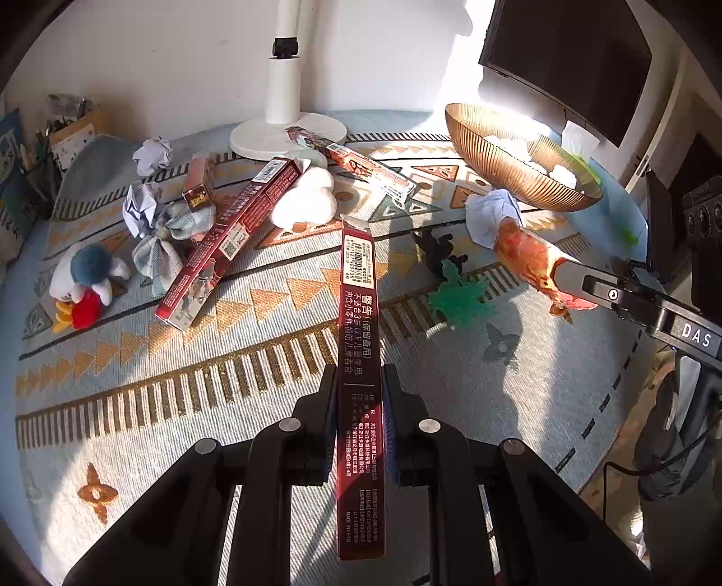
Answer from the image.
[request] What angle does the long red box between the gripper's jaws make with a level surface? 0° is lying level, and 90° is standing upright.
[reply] 2°
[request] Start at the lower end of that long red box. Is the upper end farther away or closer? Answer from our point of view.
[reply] farther away
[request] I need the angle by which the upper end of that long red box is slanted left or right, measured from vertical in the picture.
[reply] 0°
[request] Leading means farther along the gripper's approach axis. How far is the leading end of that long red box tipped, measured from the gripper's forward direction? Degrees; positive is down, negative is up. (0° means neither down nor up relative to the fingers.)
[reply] -39
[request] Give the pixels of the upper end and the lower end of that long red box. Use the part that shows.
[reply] [358, 219] and [360, 559]
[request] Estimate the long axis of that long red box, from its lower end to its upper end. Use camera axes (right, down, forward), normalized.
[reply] [-0.01, -0.79, 0.61]
